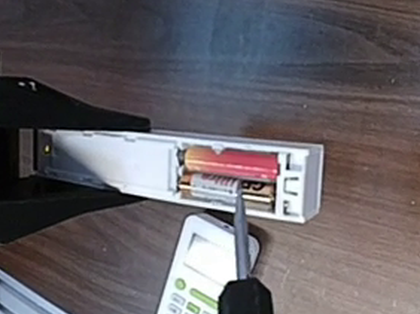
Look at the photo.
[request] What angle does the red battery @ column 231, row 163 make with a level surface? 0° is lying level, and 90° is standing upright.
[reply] 4 degrees
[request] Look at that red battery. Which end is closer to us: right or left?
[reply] right
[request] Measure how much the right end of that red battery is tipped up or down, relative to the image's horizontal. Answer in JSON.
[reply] {"direction": "down", "degrees": 7}
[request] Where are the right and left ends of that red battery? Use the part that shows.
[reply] column 278, row 169 and column 183, row 158
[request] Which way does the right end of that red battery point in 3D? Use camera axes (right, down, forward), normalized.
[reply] (0.88, 0.10, -0.46)
